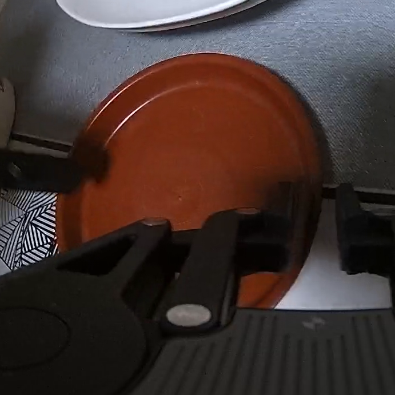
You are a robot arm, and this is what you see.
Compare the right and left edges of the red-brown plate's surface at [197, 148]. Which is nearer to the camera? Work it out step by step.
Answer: Normal (right, down, forward): (-0.52, -0.13, -0.84)
Result: Right
